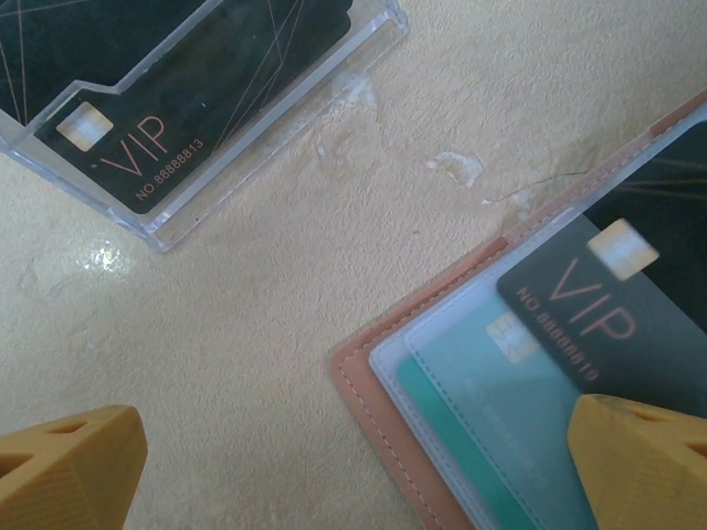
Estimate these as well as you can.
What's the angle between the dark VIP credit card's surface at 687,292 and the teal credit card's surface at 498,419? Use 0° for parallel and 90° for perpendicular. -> 8°
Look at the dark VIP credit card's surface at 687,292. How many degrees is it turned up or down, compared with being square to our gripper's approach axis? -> up by 44°
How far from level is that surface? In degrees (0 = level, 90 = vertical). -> 7°
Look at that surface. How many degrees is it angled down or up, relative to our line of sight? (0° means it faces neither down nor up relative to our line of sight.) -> up by 16°
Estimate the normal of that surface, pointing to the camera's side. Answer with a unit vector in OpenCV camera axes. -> x=-0.15, y=-0.29, z=-0.94
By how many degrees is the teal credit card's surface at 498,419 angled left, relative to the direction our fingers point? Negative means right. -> 16
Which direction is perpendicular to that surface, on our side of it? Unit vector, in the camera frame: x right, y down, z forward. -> x=-0.21, y=-0.17, z=-0.96
